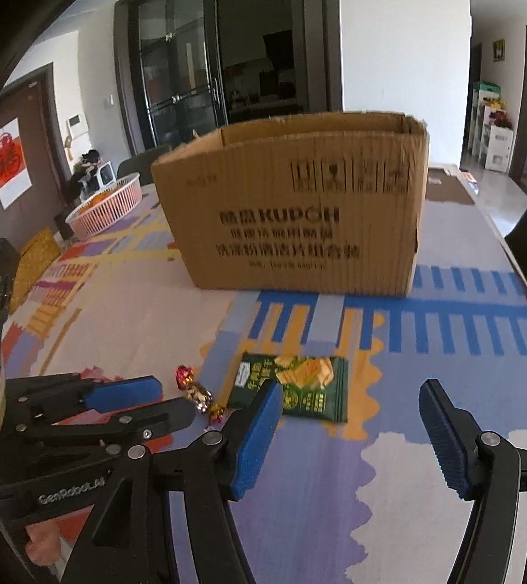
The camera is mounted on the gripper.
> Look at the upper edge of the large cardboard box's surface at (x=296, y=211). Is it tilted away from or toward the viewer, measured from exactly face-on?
Toward.
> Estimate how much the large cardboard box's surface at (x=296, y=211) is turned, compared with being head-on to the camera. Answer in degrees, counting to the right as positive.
-17
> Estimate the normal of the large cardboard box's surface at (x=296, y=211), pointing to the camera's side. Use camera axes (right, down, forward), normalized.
(-0.31, 0.70, -0.64)
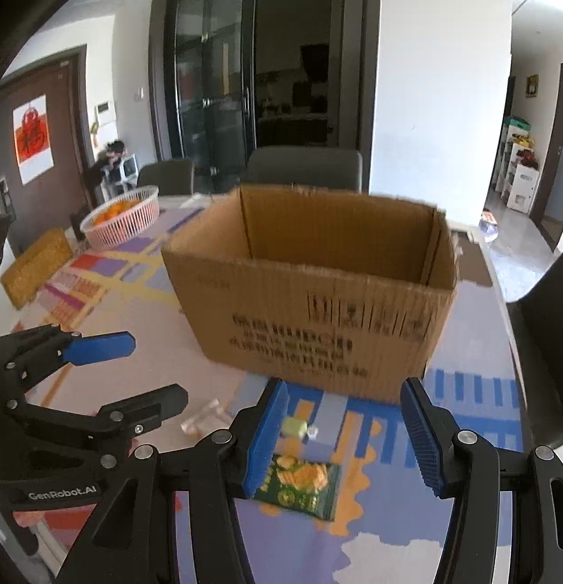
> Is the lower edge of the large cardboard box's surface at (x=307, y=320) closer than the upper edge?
Nope.
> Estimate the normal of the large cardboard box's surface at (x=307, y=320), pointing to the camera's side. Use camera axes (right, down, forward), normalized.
(-0.39, 0.63, -0.67)
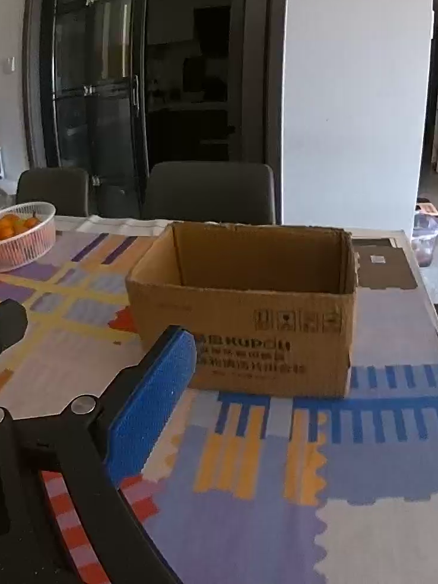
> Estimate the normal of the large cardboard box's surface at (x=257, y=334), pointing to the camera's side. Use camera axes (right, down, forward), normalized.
(-0.26, 0.58, -0.77)
